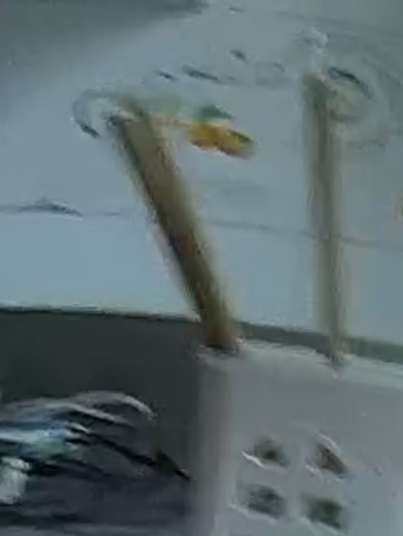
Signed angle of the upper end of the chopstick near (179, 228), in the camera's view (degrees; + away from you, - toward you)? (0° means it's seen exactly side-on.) -9
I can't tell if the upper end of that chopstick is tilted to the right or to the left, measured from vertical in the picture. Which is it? to the left
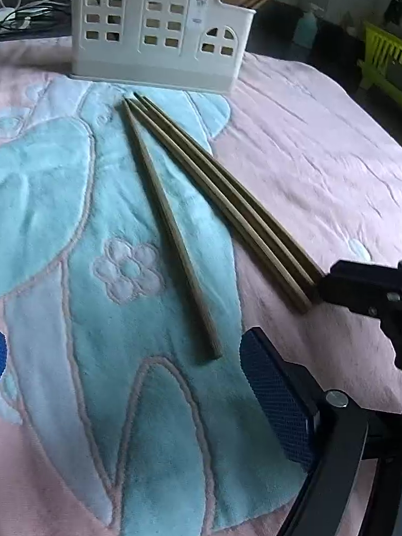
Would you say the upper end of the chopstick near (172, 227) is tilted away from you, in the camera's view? yes
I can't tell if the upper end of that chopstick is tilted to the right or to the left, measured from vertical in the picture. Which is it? to the left
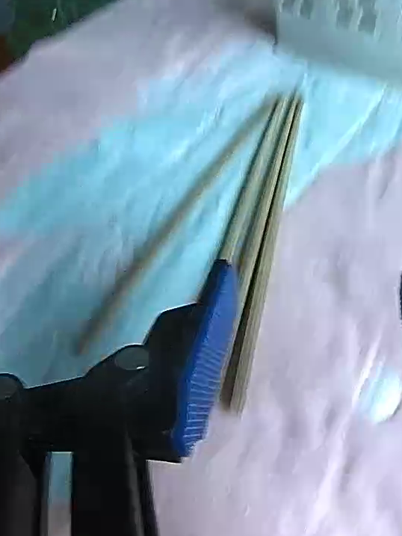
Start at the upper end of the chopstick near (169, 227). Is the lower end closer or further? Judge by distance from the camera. closer
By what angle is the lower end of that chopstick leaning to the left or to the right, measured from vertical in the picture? to the left by 38°
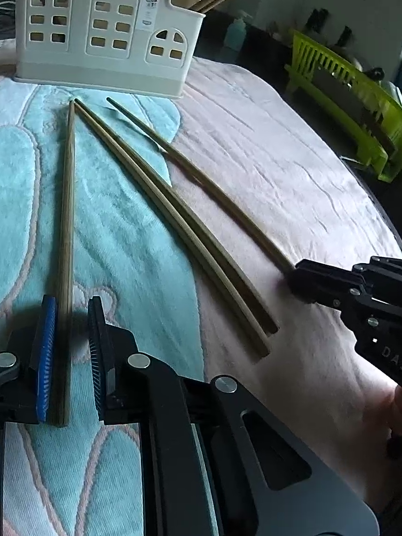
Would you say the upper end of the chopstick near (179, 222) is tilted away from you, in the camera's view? yes
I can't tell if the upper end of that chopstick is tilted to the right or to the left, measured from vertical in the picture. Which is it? to the left
